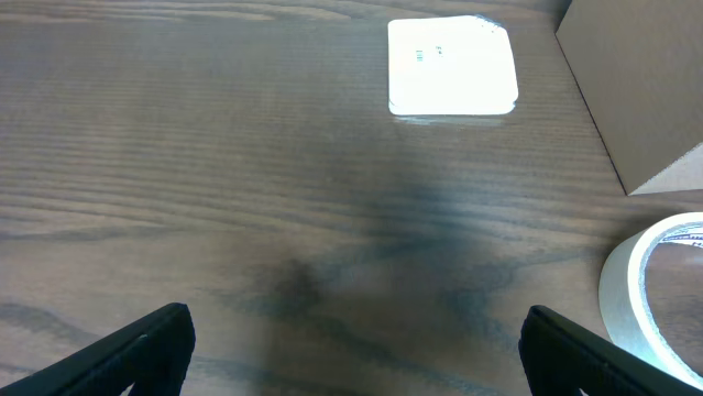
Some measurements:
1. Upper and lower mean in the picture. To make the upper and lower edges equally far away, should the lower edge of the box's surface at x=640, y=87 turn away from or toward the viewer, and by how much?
Turn it 2° toward the viewer.
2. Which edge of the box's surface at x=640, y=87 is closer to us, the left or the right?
The right edge.
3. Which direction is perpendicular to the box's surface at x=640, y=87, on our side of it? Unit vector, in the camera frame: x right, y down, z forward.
(-0.99, 0.09, 0.08)
